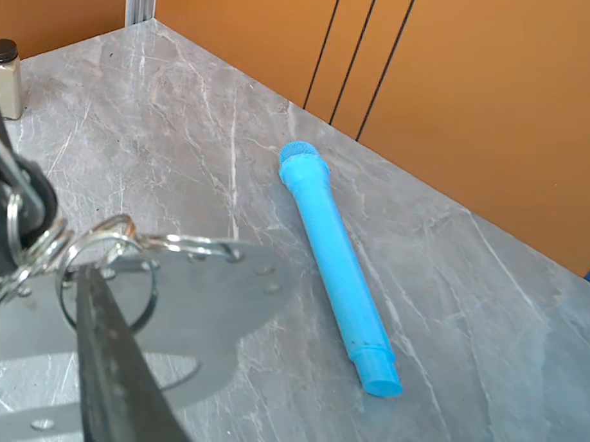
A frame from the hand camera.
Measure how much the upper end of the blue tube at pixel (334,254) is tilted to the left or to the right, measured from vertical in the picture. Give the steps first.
Ends: upper (293,141); lower (386,397)
Result: Left by 20 degrees
